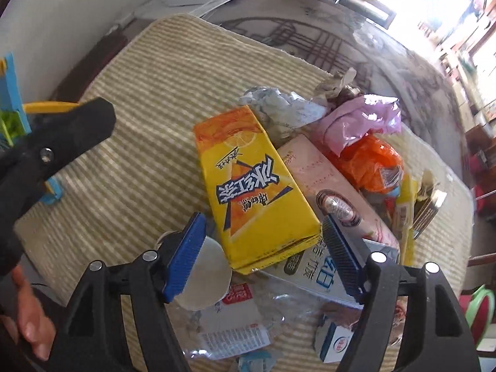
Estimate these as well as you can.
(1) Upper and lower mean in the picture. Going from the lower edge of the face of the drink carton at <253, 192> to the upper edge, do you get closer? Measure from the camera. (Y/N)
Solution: N
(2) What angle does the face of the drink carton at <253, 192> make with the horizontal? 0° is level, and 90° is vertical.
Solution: 23°
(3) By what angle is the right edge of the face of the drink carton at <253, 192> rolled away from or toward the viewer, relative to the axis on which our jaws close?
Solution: 10° toward
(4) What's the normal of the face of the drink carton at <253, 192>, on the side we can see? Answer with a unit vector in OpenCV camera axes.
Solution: (-0.24, -0.48, -0.85)
